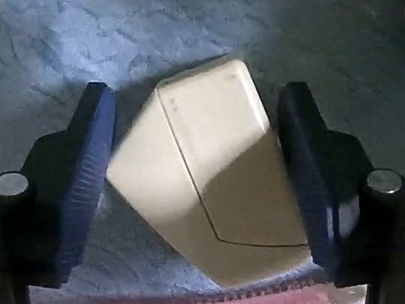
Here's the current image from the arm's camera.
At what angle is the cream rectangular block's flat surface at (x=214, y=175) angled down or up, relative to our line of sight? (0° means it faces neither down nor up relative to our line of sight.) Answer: 19° down
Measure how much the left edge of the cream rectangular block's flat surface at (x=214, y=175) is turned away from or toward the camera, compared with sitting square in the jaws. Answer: 1° toward
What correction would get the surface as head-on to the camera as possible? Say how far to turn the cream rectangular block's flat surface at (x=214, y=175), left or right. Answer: turn it 5° left
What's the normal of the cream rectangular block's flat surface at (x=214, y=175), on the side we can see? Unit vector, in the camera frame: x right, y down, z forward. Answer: (0.05, 0.27, -0.96)
